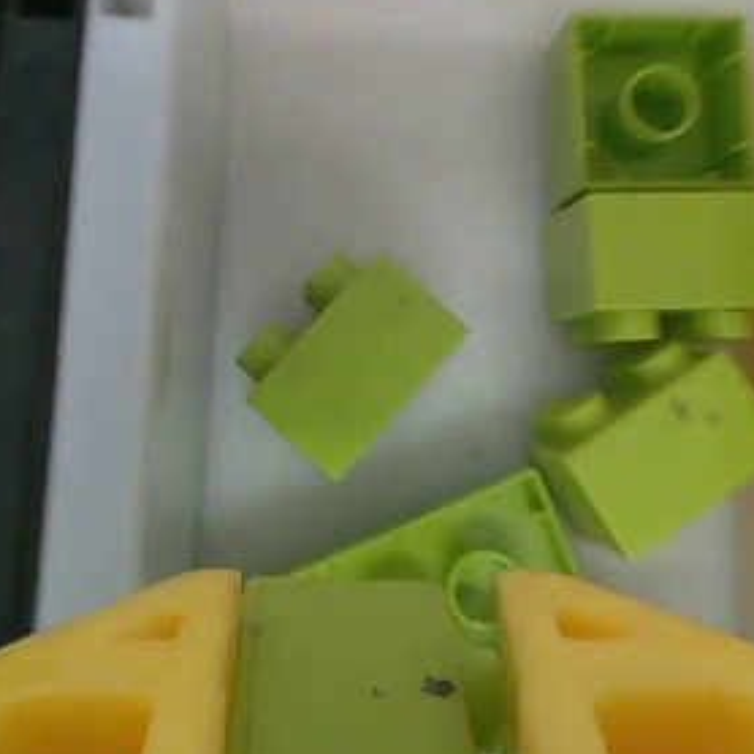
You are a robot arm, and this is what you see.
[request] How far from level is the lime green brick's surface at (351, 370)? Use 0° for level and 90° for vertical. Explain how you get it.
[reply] Normal (right, down, forward): (0.09, -0.04, -0.99)
Up: (0.07, -0.04, -1.00)
Result: 1 degree.
